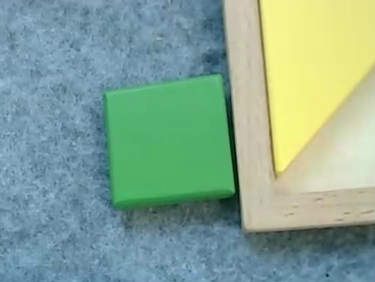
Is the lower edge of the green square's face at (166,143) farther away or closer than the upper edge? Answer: Closer.
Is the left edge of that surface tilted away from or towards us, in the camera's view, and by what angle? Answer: 4 degrees away.
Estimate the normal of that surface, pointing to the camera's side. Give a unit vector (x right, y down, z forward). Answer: (-0.02, -0.30, -0.95)
